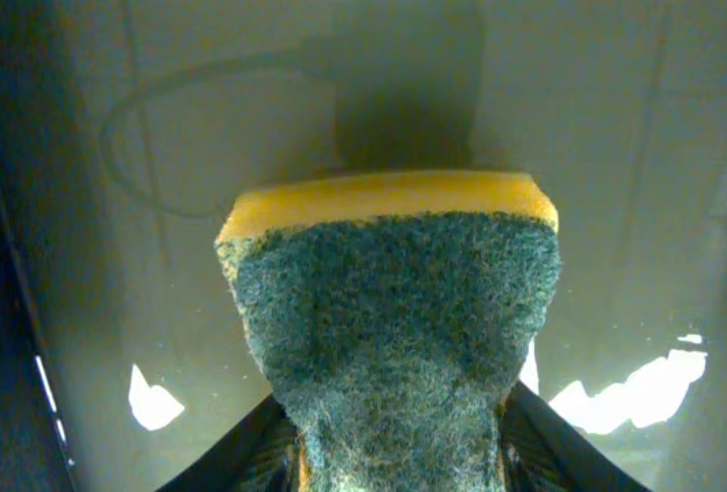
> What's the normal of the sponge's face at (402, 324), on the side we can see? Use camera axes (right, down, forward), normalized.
[-0.08, 0.33, -0.94]
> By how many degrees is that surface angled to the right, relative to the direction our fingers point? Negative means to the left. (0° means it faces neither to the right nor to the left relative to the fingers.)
0
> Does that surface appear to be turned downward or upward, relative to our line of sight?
Down
